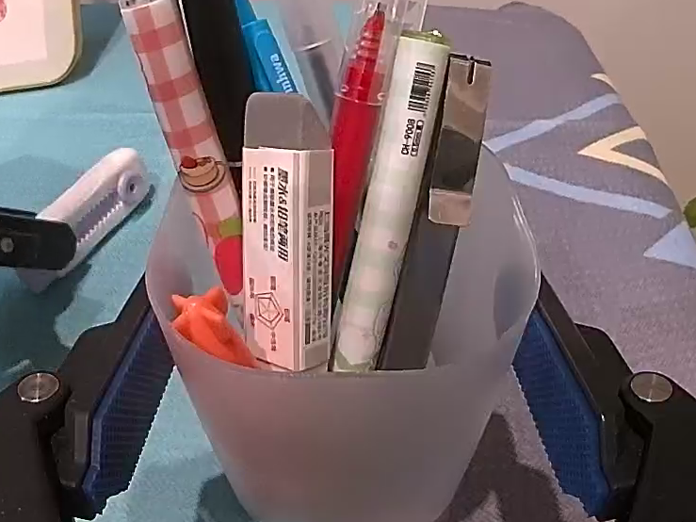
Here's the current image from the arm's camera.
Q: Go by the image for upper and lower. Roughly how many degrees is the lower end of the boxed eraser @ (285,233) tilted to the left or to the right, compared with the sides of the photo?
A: 0°
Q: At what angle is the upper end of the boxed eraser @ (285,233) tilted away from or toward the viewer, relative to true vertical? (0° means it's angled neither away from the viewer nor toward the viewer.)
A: Away by 29°
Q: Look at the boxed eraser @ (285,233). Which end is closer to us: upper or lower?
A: Upper
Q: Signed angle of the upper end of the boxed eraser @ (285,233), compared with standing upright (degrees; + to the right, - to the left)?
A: 6
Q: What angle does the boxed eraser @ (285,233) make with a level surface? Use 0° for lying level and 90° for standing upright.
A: 61°
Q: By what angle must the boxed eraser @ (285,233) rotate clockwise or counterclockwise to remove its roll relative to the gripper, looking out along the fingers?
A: Turn it CCW by 1°
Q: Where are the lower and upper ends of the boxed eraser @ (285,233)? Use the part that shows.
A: (287,371) and (286,93)
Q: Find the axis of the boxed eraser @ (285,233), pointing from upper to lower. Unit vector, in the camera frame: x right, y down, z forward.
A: [-0.02, 0.96, 0.28]
